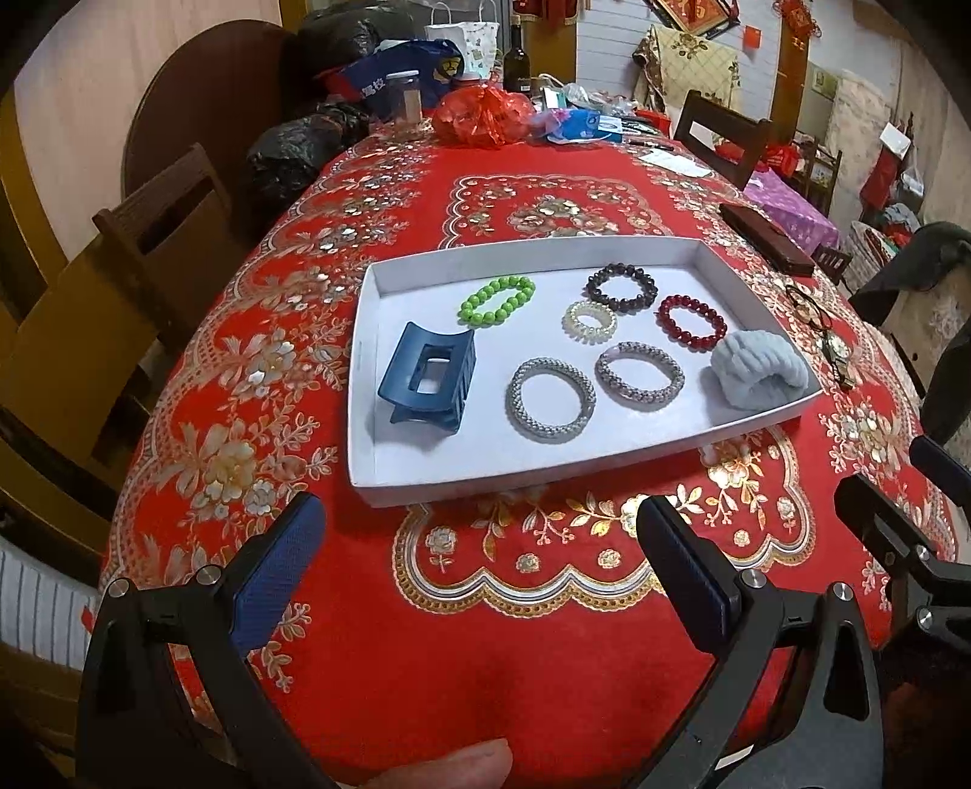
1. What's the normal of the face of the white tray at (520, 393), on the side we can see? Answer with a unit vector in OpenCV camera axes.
(-0.04, -0.60, -0.80)
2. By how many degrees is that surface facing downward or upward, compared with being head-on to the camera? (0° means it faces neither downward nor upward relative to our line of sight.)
37 degrees up
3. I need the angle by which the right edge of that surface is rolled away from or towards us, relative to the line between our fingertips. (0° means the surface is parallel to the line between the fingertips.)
4 degrees towards
